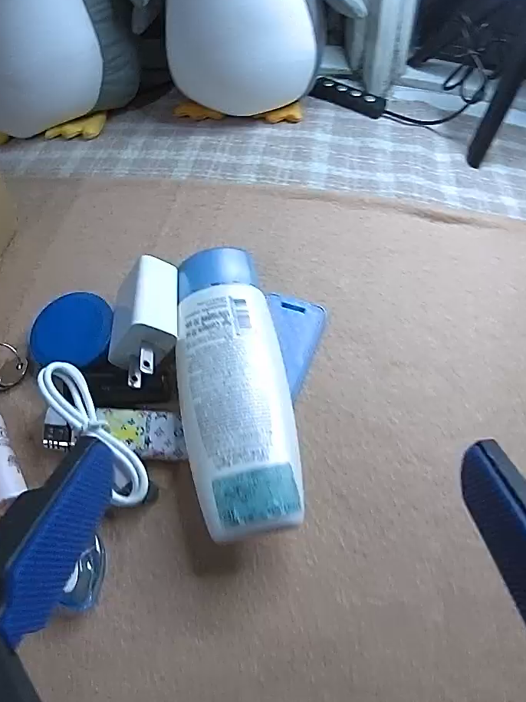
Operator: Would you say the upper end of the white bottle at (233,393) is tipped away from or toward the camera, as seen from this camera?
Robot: Away.
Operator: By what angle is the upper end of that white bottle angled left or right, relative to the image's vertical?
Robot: 9° left.
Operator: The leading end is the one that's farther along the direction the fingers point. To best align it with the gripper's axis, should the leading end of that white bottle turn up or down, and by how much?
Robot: Turn it 39° down.
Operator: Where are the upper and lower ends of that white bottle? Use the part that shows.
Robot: (213,248) and (256,538)
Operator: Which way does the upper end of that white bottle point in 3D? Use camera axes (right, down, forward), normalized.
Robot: x=-0.16, y=-0.84, z=0.52
